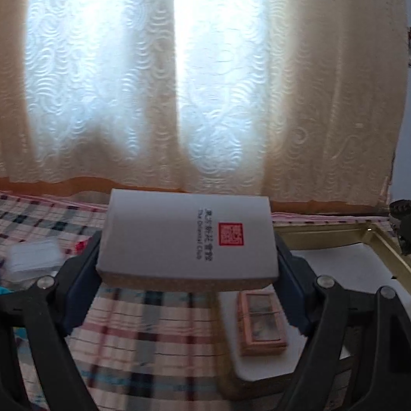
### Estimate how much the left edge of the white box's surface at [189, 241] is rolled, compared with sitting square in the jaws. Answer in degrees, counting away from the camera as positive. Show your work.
Normal (right, down, forward): (0.11, -0.51, -0.85)
Line between the fingertips: (1.00, 0.00, 0.10)
Result: -2

